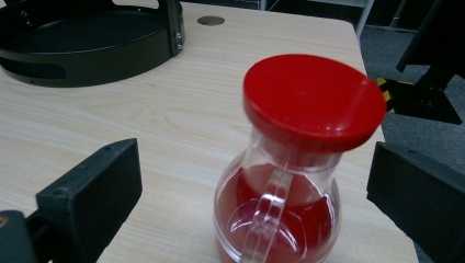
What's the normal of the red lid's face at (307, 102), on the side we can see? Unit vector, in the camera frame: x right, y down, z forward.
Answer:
(0.01, -0.70, -0.72)
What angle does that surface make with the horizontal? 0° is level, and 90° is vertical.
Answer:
1°
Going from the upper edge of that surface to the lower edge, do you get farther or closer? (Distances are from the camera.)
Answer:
closer
